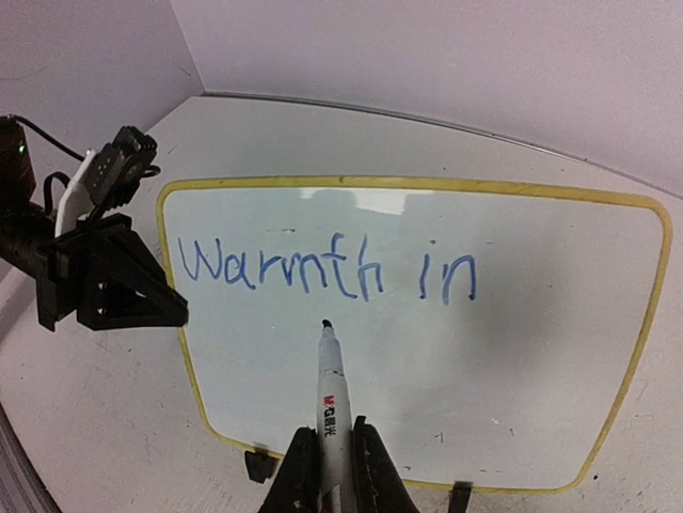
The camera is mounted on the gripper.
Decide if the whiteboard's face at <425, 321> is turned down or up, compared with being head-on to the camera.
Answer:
down
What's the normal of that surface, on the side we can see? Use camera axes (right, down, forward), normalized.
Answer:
(-0.25, 0.33, -0.91)
